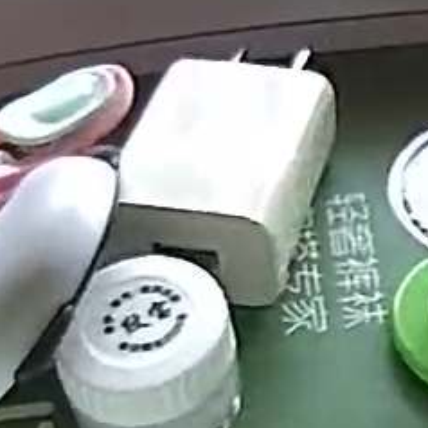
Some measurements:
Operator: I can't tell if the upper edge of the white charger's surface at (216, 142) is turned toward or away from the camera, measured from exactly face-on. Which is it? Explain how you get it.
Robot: Normal (right, down, forward): (-0.11, -0.74, -0.66)
Result: Away
